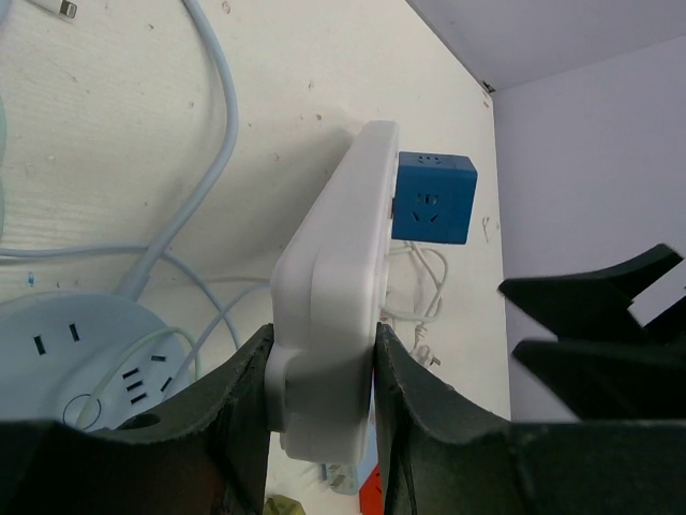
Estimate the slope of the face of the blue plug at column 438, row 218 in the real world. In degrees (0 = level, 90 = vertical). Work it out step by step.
Normal (right, down, forward): x=-0.13, y=0.37, z=-0.92
Up: x=0.80, y=-0.07, z=-0.59
Result: 66 deg

